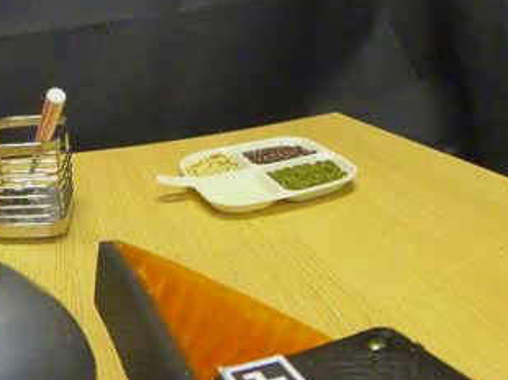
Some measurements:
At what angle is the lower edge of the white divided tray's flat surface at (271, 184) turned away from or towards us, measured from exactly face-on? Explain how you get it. Normal (right, down, forward): [-0.05, -0.91, -0.41]
Result: 66° towards us.
